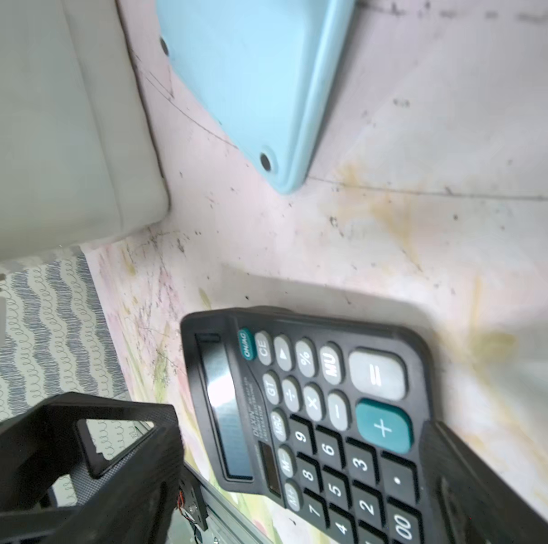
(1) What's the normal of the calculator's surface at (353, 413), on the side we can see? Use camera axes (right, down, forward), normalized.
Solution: x=-0.67, y=0.25, z=-0.70
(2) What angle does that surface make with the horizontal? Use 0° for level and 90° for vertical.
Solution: 9°
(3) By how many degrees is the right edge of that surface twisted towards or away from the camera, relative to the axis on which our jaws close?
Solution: 37° towards
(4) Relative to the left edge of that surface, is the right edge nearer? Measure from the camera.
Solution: yes
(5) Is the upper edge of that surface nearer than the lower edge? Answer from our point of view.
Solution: yes
